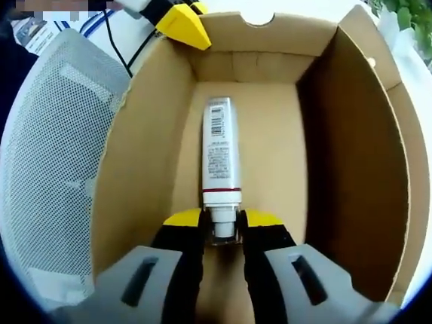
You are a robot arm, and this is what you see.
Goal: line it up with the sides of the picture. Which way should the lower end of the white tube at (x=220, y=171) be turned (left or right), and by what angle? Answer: turn it left by 1 degree
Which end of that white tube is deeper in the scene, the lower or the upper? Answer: upper
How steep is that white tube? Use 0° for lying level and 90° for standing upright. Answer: 5 degrees
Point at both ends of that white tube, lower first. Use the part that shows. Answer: (x=222, y=245) and (x=219, y=97)
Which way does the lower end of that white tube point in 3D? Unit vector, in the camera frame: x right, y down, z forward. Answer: (0.01, 0.98, -0.20)
